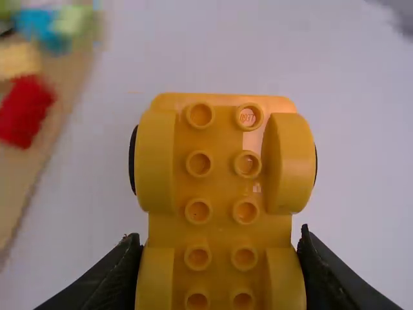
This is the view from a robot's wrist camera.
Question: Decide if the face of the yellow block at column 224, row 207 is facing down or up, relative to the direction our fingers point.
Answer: up

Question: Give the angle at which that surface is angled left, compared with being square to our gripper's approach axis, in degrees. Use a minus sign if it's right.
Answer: -4

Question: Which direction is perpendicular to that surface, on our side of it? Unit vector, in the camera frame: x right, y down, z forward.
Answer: x=0.03, y=0.01, z=-1.00

